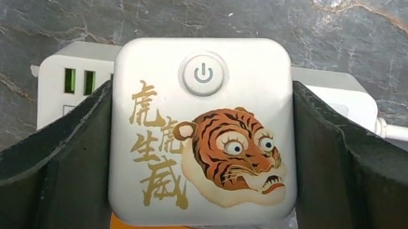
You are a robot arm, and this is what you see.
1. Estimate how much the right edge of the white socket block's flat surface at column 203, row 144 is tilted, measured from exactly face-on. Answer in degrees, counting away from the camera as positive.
0
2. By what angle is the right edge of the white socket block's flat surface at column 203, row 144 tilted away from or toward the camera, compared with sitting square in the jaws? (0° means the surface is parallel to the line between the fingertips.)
1 degree away.
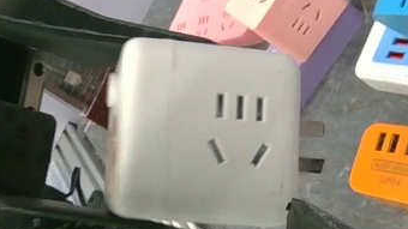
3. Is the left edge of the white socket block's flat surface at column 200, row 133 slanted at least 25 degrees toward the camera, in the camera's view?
No.
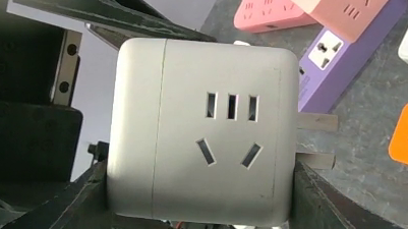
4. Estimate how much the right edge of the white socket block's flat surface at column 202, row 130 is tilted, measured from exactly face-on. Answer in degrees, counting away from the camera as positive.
-1
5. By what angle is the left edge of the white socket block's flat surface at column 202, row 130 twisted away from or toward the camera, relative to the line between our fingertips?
0 degrees.
